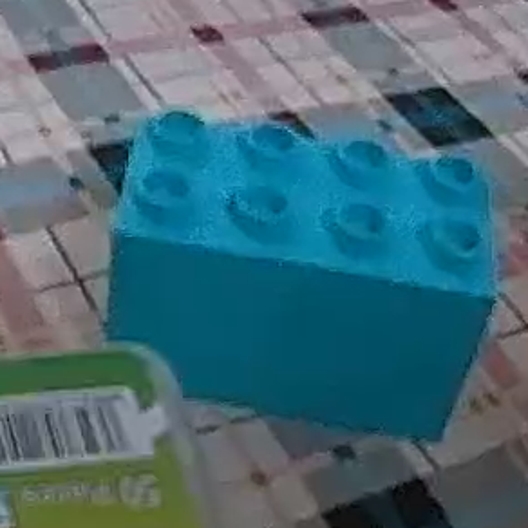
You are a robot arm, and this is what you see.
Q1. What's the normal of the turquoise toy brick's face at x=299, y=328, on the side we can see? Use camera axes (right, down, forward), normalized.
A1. (-0.08, 0.66, -0.75)

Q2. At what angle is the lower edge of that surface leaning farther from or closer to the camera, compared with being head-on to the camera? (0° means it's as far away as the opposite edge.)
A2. 44° farther from the camera

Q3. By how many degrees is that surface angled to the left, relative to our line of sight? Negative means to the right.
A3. 5

